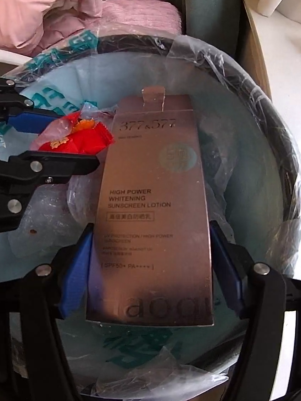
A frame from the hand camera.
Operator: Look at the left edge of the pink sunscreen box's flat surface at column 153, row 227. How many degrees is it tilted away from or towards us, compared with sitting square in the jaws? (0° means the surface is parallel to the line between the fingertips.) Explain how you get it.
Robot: Normal (right, down, forward): x=-0.14, y=-0.47, z=-0.87
Line between the fingertips: x=1.00, y=0.00, z=0.00
Result: Away by 8°
